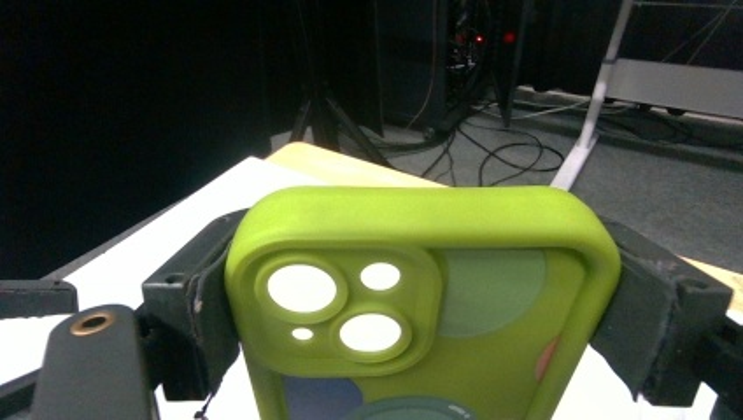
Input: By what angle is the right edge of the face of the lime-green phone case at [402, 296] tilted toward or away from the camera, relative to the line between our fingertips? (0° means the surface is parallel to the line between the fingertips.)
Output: Away from the camera by 2 degrees
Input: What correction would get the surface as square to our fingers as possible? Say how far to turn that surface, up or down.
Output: Turn it up by 10 degrees
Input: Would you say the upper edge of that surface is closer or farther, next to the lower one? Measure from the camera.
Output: Closer
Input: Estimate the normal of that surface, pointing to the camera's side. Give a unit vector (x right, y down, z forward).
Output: (0.04, 0.47, -0.88)
